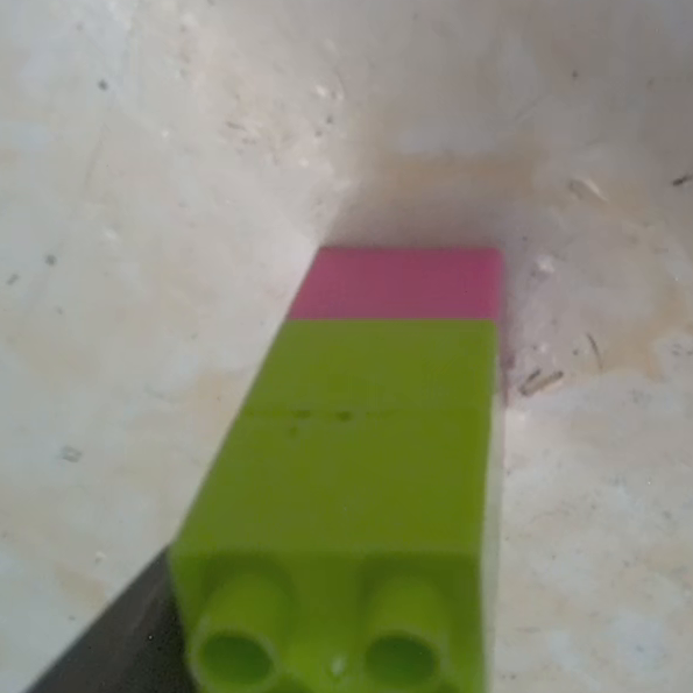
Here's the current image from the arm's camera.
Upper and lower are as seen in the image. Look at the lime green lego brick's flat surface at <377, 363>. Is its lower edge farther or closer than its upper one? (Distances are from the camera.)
Closer
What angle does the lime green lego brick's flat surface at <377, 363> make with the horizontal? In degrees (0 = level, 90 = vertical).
87°
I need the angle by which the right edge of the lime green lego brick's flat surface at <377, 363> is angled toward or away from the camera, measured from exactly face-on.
4° toward
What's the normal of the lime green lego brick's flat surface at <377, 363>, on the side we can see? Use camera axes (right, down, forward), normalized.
x=-0.05, y=-0.84, z=-0.54
